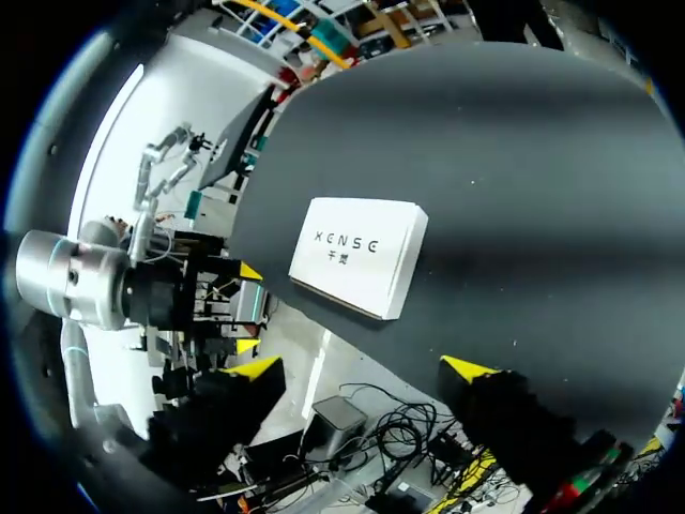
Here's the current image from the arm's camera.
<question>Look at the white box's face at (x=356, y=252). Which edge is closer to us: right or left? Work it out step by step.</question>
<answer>Normal (right, down, forward): x=-0.65, y=-0.21, z=-0.73
Result: the right edge</answer>
